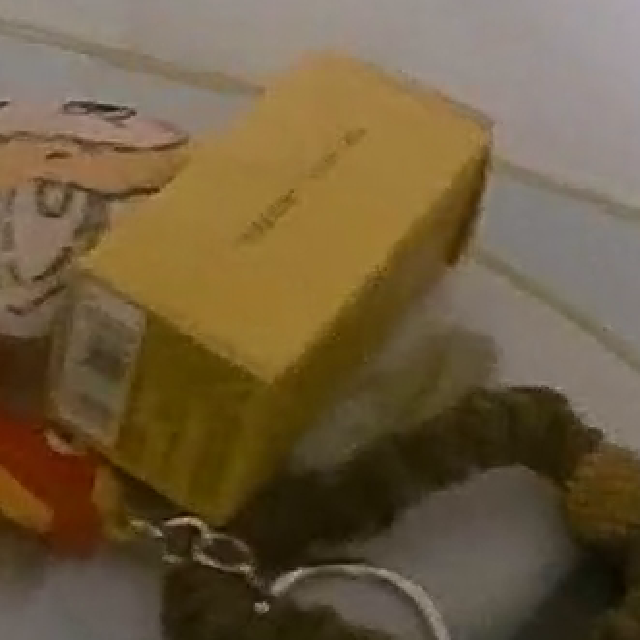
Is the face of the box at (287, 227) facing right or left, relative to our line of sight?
right
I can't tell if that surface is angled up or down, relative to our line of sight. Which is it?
up
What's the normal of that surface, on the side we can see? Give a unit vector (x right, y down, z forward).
(0.24, -0.68, -0.69)
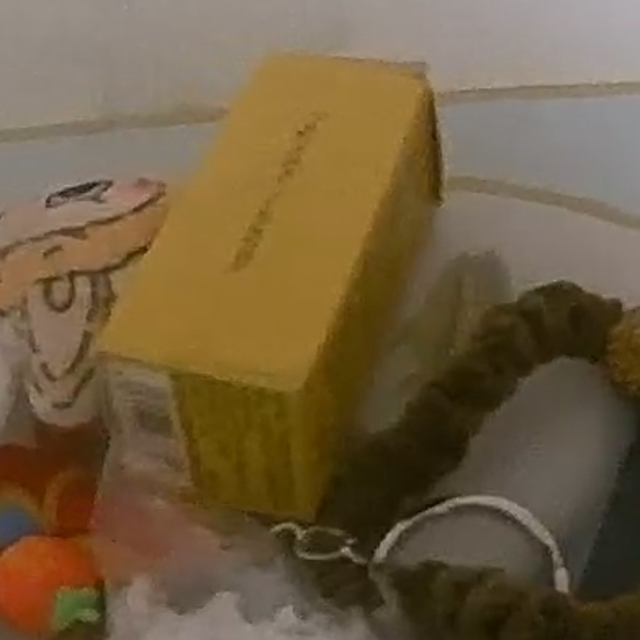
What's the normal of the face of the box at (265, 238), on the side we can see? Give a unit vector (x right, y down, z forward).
(-0.06, -0.67, -0.74)
